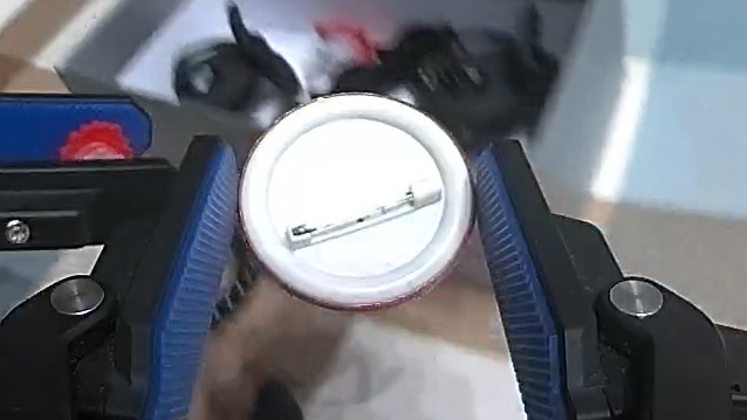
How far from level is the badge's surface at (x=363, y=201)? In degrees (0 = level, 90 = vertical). 22 deg
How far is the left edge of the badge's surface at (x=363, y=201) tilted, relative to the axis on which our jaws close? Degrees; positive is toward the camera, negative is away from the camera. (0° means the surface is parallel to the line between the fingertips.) -4
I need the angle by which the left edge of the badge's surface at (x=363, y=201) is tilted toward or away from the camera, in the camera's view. 3 deg away
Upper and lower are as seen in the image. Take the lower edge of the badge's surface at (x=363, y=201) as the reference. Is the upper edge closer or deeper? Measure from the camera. deeper
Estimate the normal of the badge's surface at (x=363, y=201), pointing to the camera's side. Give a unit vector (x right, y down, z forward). (-0.04, -0.29, -0.96)
